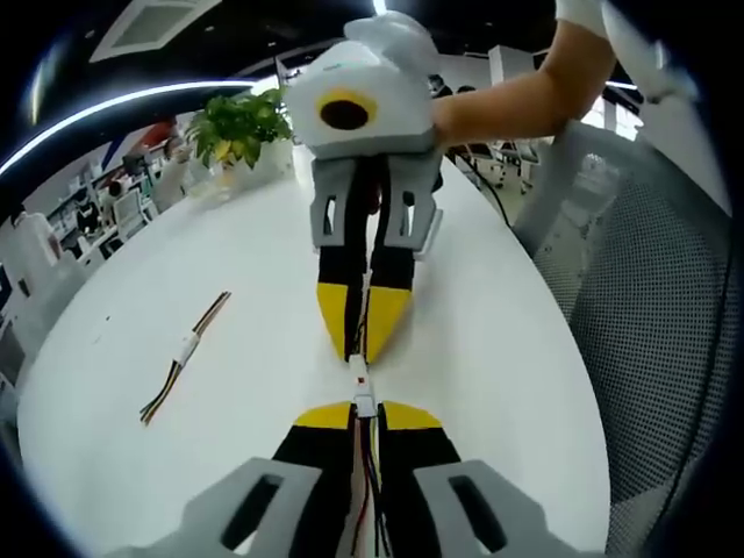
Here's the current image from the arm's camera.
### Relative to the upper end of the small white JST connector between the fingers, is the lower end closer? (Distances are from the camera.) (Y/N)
Y

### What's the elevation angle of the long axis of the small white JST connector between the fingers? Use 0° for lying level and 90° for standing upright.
3 deg

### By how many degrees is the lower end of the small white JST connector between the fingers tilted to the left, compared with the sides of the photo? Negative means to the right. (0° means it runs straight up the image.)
-11

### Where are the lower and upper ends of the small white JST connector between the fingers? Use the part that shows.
(368, 417) and (356, 354)

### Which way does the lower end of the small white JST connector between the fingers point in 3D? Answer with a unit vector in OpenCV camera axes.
x=0.19, y=0.62, z=-0.76

